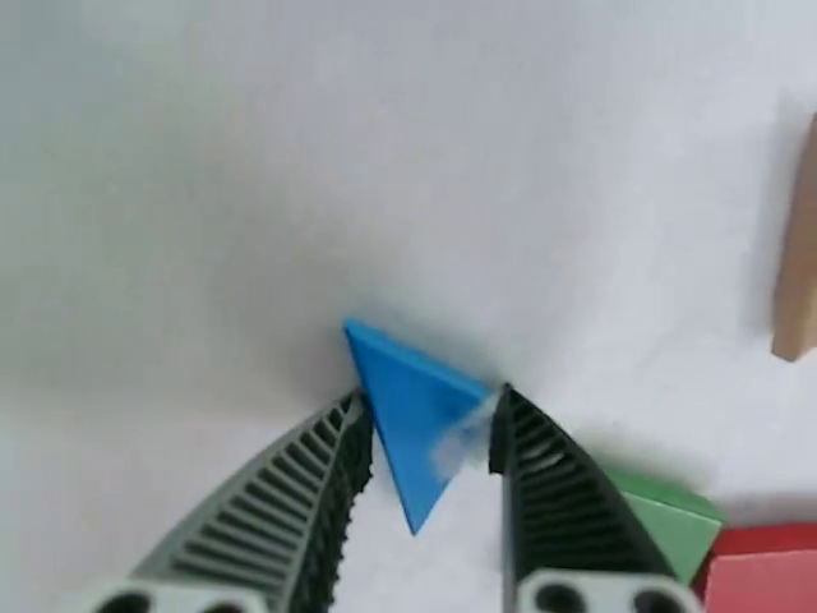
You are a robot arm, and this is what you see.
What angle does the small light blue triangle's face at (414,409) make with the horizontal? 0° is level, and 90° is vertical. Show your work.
Normal (right, down, forward): [0.20, 0.26, -0.94]
Up: [0.05, 0.38, -0.92]
Result: 11 degrees.
